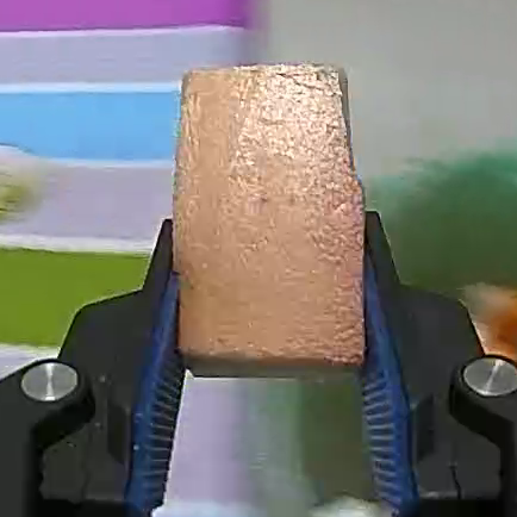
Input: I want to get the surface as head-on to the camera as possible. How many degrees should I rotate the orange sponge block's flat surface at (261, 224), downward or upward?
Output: turn it 21 degrees downward
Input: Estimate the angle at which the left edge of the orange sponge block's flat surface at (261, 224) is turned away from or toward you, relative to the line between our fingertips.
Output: 6 degrees away from me
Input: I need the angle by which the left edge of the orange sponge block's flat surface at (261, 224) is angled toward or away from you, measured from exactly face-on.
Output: 7 degrees away from me
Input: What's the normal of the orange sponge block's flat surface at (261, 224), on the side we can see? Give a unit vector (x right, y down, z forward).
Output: [-0.12, -0.31, -0.94]
